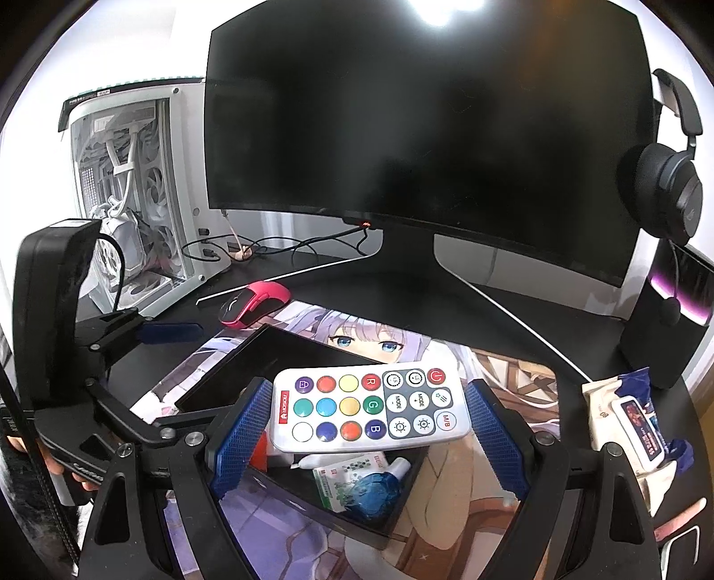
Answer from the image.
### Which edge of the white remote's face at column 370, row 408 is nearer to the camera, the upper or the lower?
Lower

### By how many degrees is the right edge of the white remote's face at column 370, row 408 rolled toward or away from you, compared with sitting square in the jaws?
0°

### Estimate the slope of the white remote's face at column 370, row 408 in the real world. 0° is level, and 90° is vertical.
15°

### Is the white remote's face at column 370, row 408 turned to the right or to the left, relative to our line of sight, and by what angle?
0°

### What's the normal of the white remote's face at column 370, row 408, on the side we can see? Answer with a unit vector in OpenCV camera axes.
x=-0.03, y=-0.71, z=-0.70

